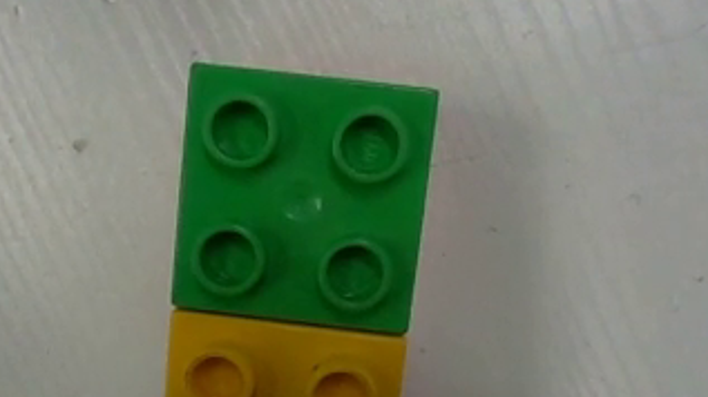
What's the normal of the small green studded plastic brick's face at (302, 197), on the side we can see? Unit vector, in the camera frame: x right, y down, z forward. (0.06, 0.03, -1.00)
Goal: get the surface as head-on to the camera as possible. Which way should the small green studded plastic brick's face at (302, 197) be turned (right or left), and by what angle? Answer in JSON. {"turn": "none", "degrees": 0}
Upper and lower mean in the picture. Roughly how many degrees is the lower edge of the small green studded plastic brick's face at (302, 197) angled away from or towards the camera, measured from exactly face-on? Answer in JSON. {"direction": "away", "degrees": 2}
